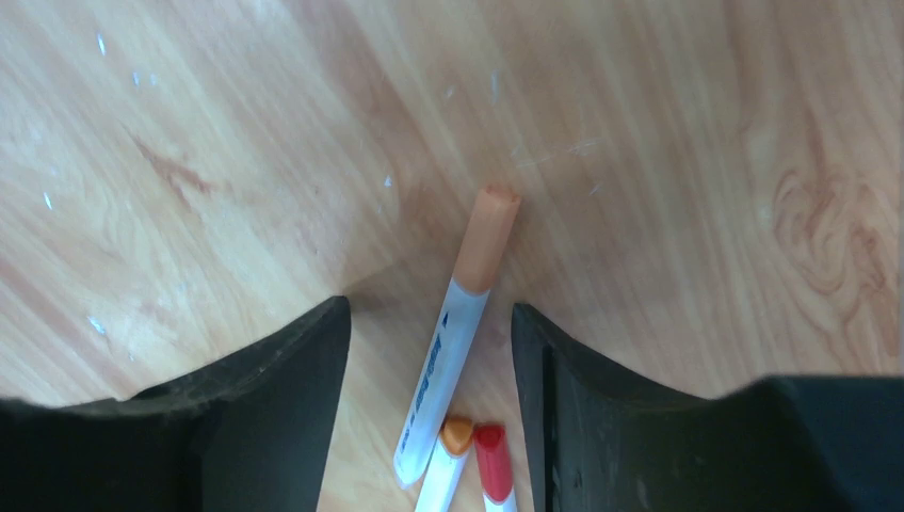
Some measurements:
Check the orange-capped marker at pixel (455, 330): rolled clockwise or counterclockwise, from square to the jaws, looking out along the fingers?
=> clockwise
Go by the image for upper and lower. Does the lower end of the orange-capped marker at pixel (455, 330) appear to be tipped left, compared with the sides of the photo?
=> yes
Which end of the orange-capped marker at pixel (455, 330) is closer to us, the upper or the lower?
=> the upper end
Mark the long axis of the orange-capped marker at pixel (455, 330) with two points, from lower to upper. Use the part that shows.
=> (401, 487) and (504, 186)
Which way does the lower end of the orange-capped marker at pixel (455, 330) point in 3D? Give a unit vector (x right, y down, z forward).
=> [-0.28, 0.88, 0.39]
